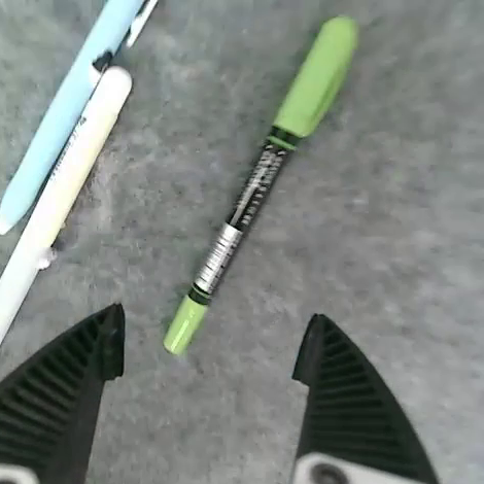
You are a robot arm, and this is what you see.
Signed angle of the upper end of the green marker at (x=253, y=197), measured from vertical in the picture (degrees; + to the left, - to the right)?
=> -29
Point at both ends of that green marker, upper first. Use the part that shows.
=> (x=351, y=19) and (x=168, y=350)
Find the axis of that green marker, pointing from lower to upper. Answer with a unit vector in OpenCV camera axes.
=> x=0.47, y=-0.86, z=-0.20
